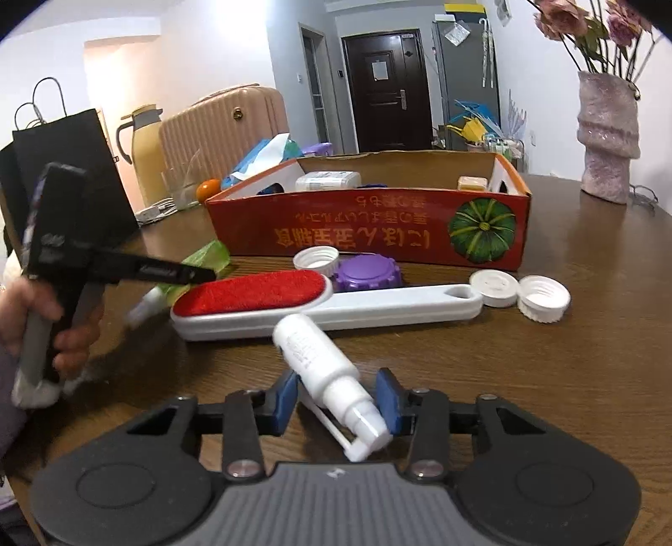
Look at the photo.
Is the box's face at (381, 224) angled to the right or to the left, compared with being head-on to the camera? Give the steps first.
Normal (right, down, forward): [-0.35, 0.55, -0.76]
Result: Left

